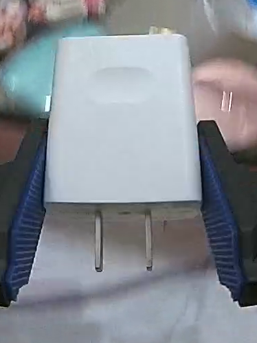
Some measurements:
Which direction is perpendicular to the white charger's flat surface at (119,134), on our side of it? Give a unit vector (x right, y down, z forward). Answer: (-0.05, -0.29, -0.95)
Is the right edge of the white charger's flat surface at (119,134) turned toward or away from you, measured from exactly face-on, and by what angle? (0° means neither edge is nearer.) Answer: Toward by 4 degrees.
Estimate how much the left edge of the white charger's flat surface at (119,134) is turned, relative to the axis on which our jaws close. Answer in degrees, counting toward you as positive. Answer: -4
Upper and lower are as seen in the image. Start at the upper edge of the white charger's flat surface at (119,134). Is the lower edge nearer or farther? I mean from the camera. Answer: Nearer.
